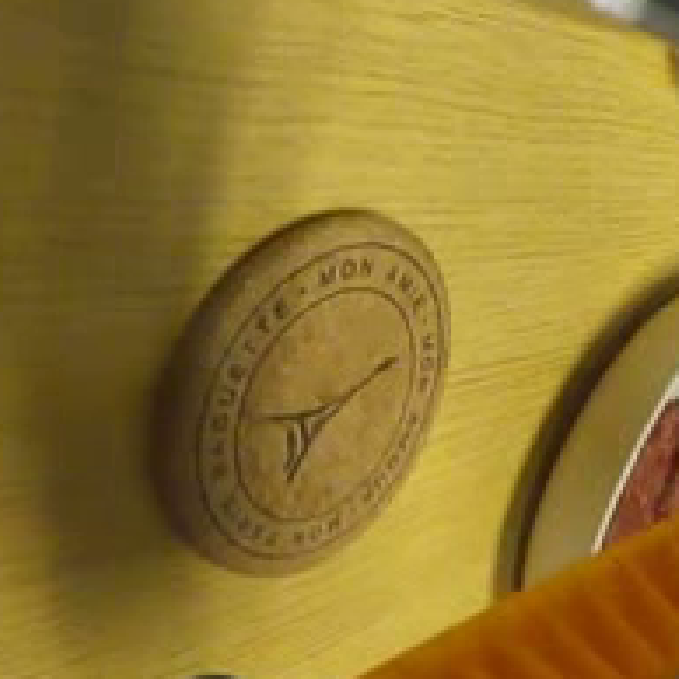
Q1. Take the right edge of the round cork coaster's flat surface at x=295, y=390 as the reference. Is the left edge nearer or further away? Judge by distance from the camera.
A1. Nearer

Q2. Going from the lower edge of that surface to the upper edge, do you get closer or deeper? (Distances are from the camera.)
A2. Closer

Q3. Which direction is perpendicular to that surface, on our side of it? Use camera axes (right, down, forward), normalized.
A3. x=0.77, y=0.34, z=-0.54

